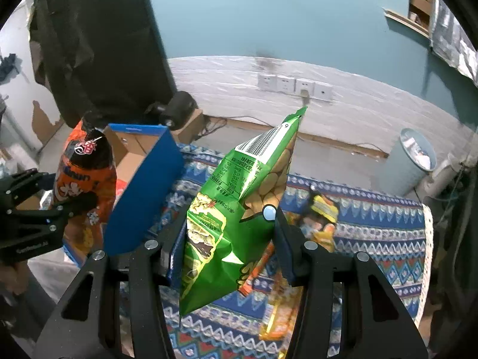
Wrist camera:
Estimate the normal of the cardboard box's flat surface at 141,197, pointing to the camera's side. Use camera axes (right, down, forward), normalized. x=0.95, y=0.19, z=-0.24
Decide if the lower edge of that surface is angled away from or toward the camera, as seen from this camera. Away from the camera
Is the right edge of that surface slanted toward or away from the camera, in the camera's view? Away from the camera
